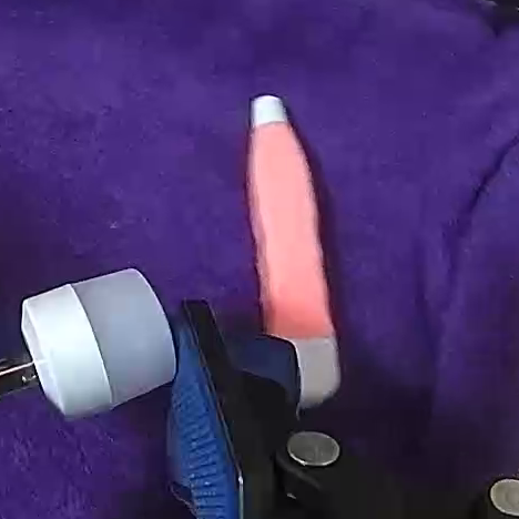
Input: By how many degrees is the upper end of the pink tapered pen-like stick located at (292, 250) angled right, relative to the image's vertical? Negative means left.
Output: -11
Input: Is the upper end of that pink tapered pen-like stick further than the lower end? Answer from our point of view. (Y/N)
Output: Y
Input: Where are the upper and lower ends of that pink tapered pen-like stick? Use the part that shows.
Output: (258, 97) and (317, 403)
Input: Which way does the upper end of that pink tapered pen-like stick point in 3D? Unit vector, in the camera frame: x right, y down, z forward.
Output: x=-0.15, y=-0.88, z=0.45
